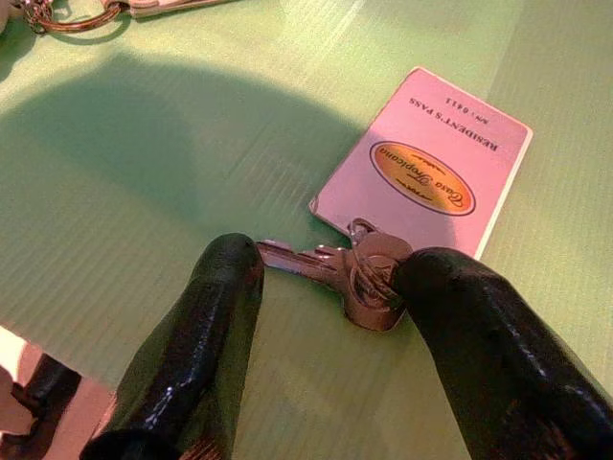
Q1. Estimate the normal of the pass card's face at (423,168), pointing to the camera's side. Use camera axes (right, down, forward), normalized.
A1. (0.16, -0.43, -0.89)

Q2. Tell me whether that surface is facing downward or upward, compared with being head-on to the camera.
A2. up

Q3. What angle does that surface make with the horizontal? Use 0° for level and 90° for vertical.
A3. 2°

